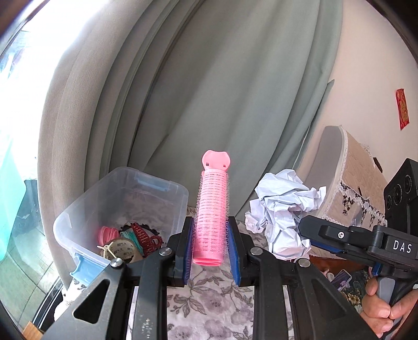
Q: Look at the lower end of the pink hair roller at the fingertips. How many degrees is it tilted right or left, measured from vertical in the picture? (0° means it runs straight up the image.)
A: left by 5°
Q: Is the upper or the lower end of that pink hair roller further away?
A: the upper end
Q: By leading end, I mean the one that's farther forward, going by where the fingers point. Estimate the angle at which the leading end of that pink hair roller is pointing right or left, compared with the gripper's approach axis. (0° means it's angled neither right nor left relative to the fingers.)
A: right by 6°
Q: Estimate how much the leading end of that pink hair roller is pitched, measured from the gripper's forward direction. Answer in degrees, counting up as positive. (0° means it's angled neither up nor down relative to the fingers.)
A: 35
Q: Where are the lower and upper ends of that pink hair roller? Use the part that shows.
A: (x=207, y=265) and (x=217, y=150)
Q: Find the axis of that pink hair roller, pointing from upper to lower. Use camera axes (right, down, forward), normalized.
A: x=-0.08, y=0.72, z=-0.68
